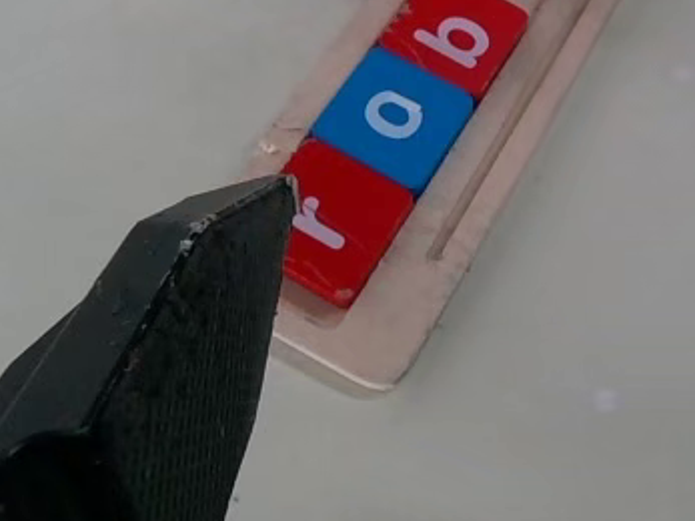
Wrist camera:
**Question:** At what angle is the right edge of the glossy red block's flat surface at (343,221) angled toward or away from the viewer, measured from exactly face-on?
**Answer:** 1 degree toward

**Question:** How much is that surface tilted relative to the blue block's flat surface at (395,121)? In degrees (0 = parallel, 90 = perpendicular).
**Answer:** 1 degree

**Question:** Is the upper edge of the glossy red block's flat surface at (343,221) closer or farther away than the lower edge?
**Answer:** farther away

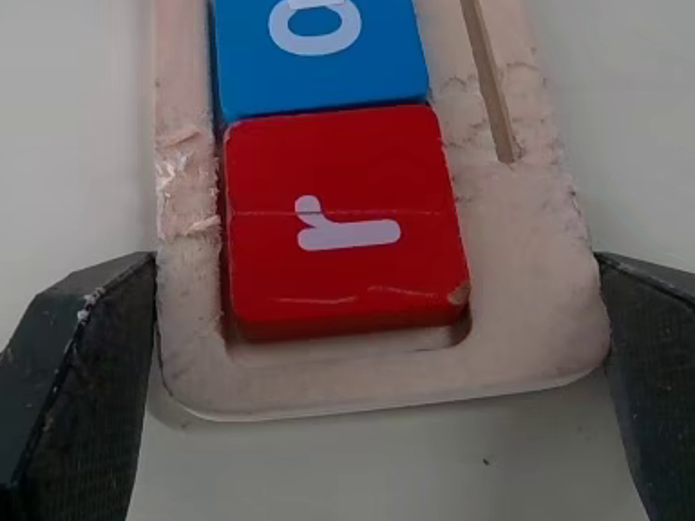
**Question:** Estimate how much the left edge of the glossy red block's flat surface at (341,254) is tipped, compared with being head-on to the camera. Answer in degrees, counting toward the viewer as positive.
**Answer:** 0

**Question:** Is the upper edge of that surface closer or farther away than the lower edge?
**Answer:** farther away

